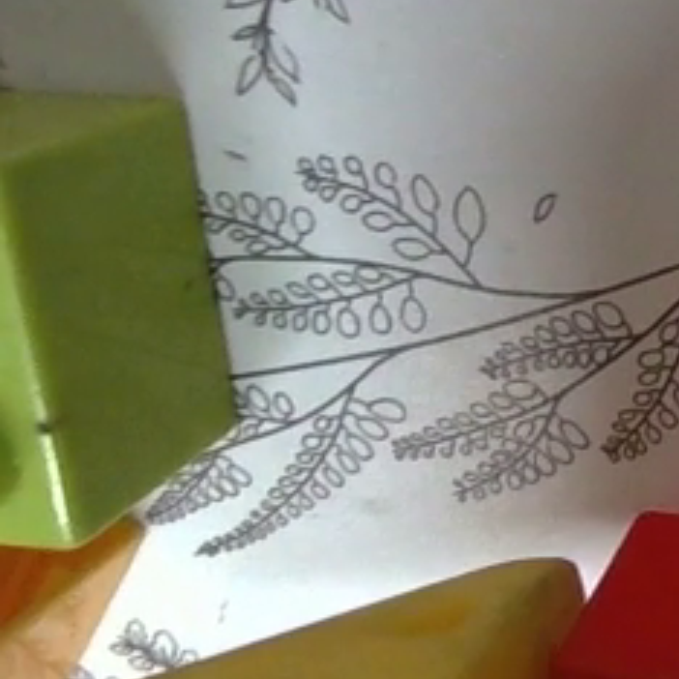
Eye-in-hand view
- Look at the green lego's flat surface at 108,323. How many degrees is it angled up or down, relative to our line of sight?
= Down by 14 degrees.
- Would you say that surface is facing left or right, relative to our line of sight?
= Right.
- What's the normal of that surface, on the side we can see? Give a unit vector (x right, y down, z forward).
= (0.76, 0.19, -0.62)
